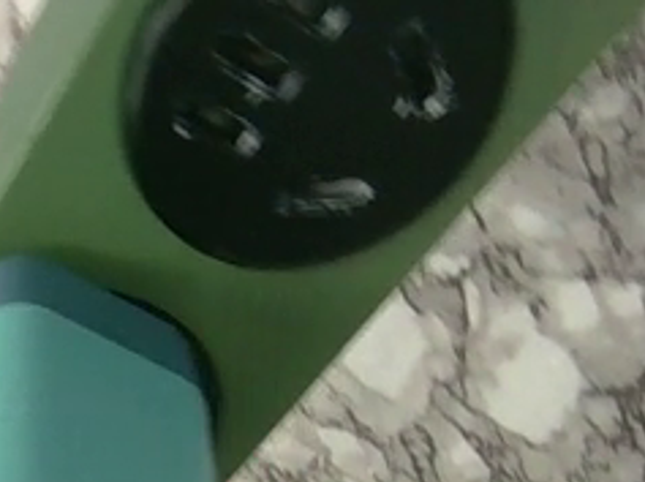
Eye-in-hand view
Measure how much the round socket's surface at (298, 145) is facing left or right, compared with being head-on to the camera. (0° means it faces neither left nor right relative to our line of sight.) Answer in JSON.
{"direction": "right", "degrees": 7}
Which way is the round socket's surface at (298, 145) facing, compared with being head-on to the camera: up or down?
down
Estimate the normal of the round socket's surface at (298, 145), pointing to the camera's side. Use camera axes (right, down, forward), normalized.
(0.13, 0.46, -0.88)
